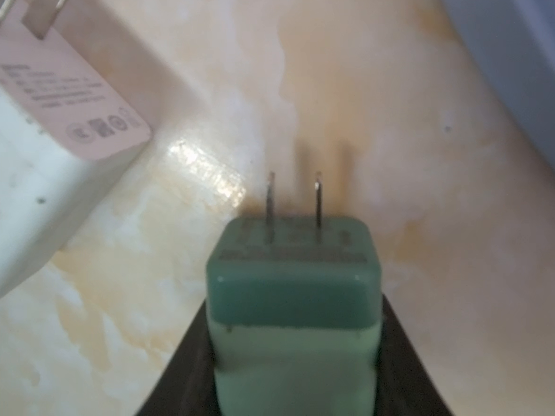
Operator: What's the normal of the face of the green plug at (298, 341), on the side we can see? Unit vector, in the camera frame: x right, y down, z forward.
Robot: x=-0.11, y=0.35, z=-0.93
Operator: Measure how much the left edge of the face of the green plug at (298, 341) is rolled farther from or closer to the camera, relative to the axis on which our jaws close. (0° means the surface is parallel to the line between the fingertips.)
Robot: 5° farther
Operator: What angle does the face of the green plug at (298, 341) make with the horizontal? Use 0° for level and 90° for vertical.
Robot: 3°
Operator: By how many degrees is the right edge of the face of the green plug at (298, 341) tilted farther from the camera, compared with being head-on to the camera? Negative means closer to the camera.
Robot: -4
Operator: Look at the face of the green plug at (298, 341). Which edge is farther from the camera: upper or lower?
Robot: lower
